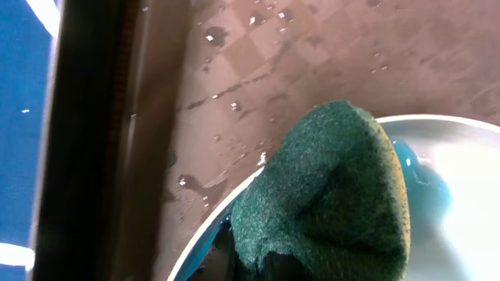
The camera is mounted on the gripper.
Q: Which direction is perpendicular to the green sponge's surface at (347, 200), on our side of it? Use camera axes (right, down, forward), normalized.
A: (0.04, 0.00, -1.00)
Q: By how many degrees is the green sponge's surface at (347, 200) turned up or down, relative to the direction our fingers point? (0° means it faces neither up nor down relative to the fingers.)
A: Up by 26 degrees
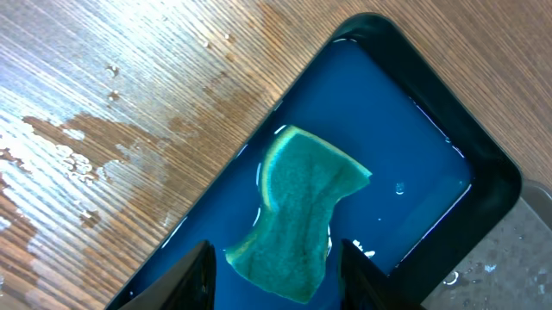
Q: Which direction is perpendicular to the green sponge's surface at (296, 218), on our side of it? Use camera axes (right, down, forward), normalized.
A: (0.11, 0.22, -0.97)
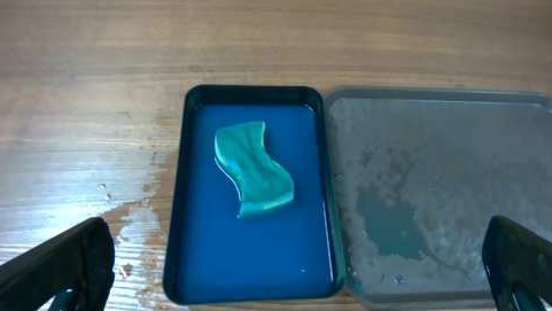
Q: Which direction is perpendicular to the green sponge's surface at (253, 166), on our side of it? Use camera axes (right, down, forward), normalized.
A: (0.05, -0.41, -0.91)
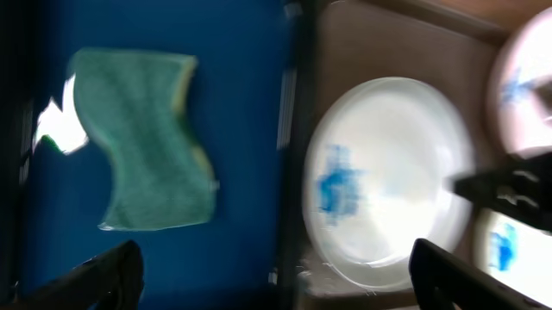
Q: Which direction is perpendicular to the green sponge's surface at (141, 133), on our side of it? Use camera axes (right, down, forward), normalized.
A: (0.31, 0.08, -0.95)
